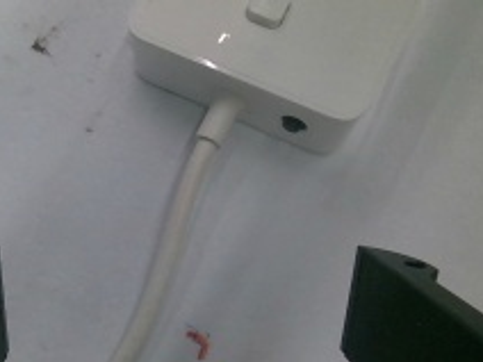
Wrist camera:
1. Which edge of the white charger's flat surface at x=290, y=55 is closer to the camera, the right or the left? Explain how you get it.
Normal (right, down, forward): [0.08, -0.31, -0.95]
Result: the left edge
